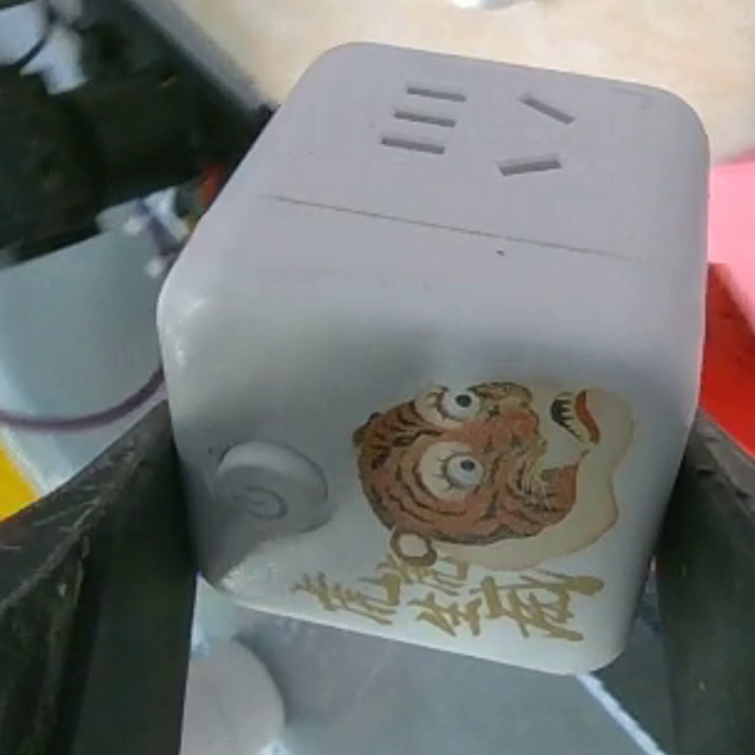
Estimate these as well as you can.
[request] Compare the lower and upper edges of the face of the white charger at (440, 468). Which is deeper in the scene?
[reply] Lower.
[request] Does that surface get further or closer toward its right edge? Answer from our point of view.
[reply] Closer.
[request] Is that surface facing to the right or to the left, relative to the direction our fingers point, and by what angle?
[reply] 8° left.
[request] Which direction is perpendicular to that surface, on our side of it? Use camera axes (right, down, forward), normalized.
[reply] x=-0.20, y=0.62, z=-0.76
